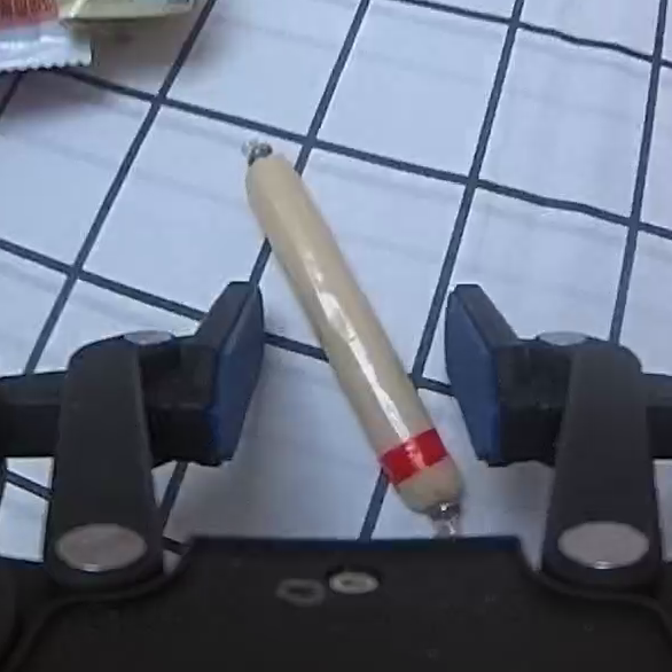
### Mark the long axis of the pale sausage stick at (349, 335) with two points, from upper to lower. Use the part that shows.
(252, 145) and (450, 522)

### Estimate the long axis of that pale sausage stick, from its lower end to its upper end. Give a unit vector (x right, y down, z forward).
(-0.43, -0.86, 0.28)

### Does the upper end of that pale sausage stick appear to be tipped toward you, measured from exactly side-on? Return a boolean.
False

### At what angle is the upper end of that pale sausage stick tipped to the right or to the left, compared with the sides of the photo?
28 degrees left.

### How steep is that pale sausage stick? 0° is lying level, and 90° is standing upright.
0 degrees.

